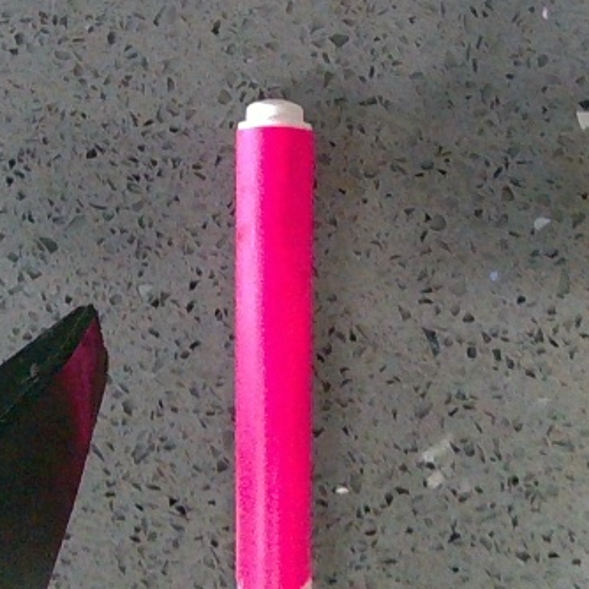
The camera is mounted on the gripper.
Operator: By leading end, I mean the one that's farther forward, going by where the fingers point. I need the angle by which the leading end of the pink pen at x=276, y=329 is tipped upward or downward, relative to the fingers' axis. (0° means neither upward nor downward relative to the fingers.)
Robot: 59 deg up
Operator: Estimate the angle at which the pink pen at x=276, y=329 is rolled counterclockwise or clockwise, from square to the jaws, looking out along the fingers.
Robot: 1 deg CCW
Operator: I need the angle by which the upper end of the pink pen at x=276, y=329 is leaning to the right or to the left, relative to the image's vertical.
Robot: 0 deg
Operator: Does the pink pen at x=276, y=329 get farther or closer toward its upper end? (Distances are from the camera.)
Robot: closer
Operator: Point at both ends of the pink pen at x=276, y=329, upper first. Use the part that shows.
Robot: x=278, y=101 and x=274, y=588
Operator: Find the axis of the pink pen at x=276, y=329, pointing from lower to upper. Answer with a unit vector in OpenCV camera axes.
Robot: [0.01, -0.99, -0.16]
